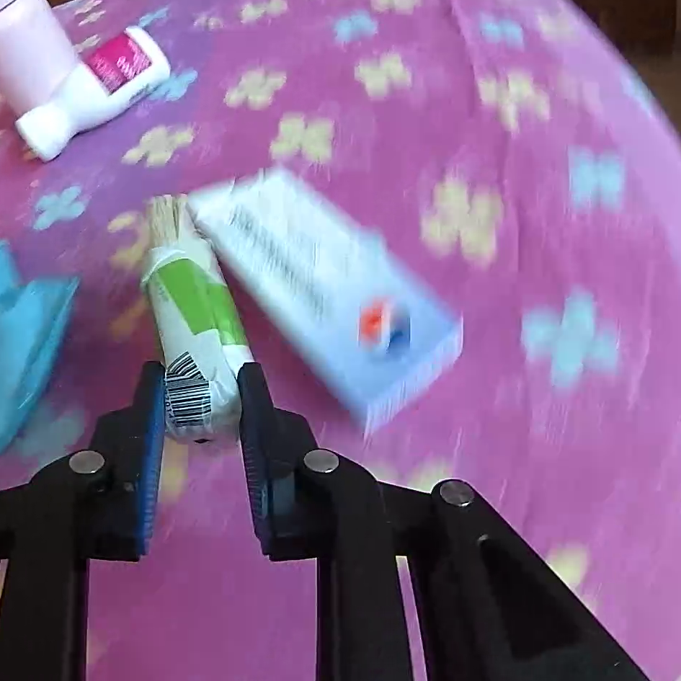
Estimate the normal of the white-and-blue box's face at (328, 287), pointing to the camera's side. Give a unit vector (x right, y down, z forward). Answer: (-0.05, -0.40, -0.92)
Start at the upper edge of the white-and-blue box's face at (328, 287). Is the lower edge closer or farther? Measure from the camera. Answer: Closer.
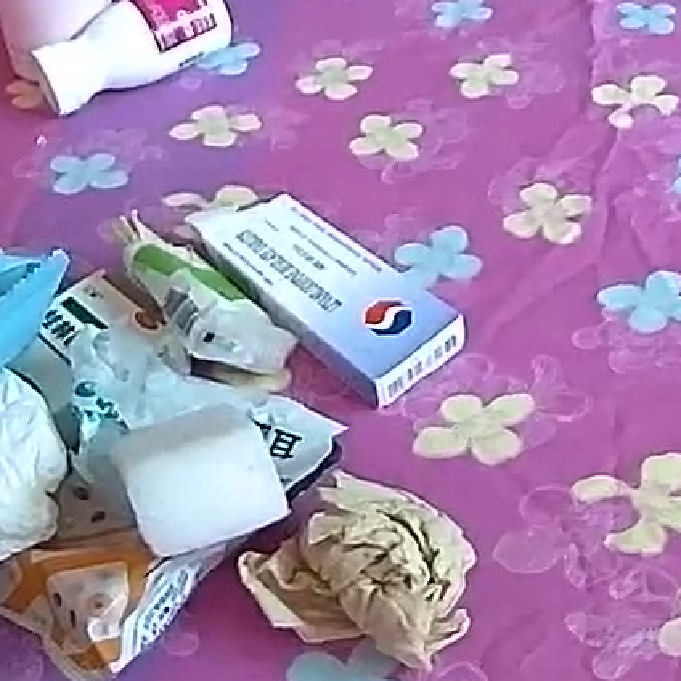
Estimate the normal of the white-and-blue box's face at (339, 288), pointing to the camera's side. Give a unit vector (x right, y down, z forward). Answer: (-0.06, -0.66, -0.75)
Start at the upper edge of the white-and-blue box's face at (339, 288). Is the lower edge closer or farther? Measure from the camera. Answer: Closer.
